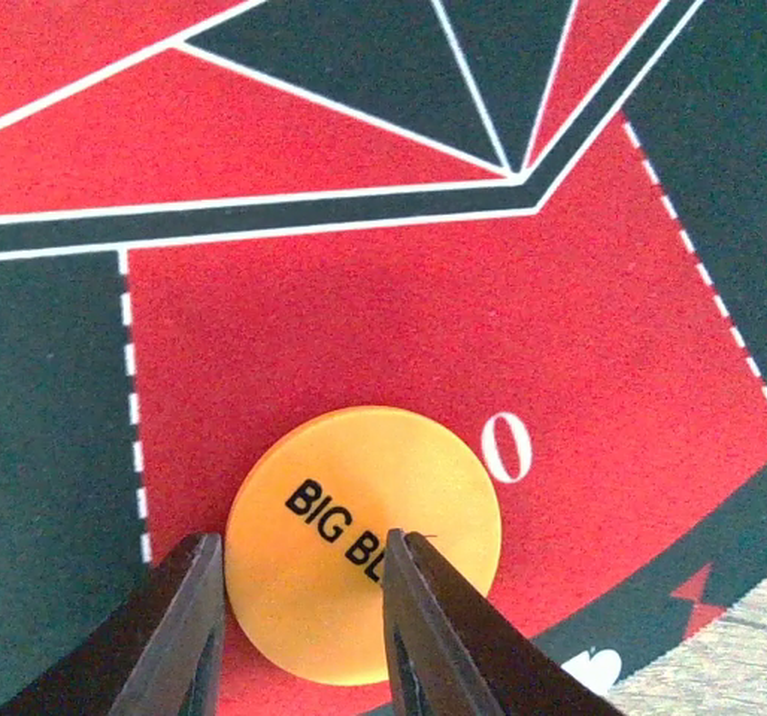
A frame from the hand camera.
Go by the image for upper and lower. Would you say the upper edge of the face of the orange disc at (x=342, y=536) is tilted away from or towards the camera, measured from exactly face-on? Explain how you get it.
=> Normal (right, down, forward): x=0.33, y=0.10, z=-0.94
Result: Towards.
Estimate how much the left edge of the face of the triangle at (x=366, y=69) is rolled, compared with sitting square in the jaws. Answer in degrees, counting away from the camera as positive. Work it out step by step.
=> Normal (right, down, forward): x=0.36, y=0.14, z=-0.92
Line between the fingertips: x=0.99, y=0.00, z=0.14
Result: -13
